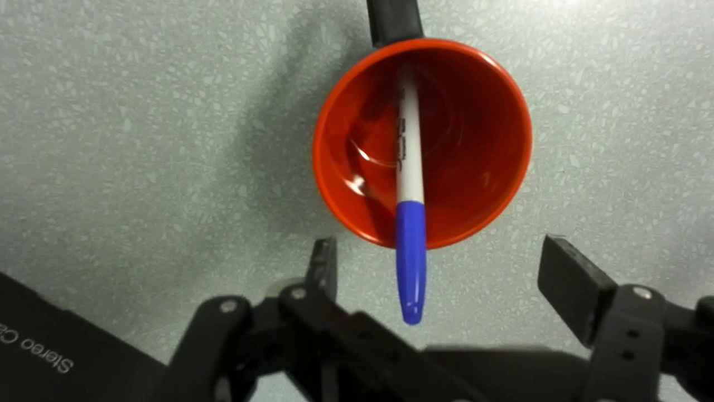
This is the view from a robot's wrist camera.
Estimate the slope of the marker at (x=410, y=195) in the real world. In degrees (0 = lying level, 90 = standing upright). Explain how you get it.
Ends: upper (x=407, y=65); lower (x=412, y=324)
Axis, lower to upper (right, down, forward): (0.02, -0.95, 0.32)
Up: (0.02, 0.42, -0.91)
Result: 43°
